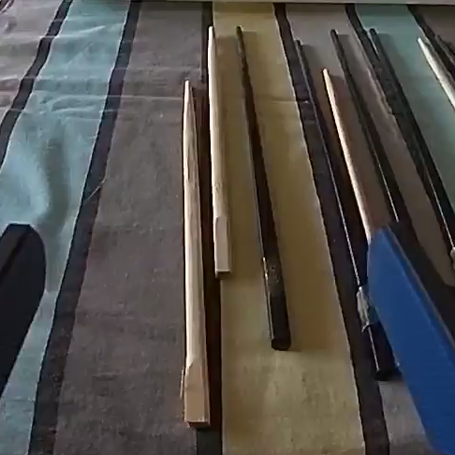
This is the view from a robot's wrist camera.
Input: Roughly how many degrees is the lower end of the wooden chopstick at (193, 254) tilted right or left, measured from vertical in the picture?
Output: Right by 1°
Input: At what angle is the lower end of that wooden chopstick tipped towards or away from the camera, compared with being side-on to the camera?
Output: Towards the camera by 47°
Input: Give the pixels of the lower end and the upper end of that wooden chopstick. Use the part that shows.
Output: (197, 425) and (189, 80)
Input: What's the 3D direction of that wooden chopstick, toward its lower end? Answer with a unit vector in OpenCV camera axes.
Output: (0.06, 0.71, -0.70)
